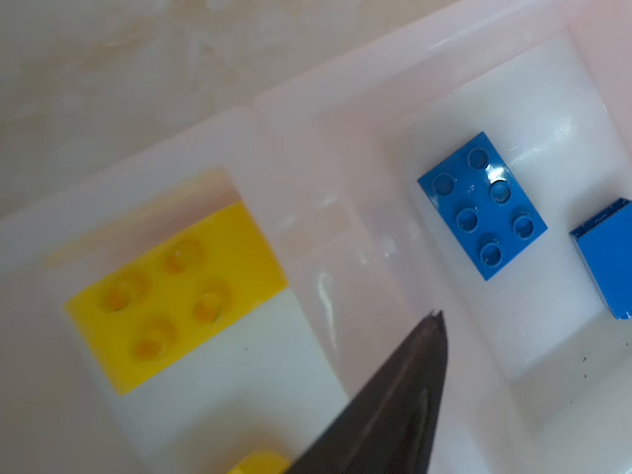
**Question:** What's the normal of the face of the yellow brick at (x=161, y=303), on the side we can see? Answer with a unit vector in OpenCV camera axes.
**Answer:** [-0.29, 0.16, -0.94]

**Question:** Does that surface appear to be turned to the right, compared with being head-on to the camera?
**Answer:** no

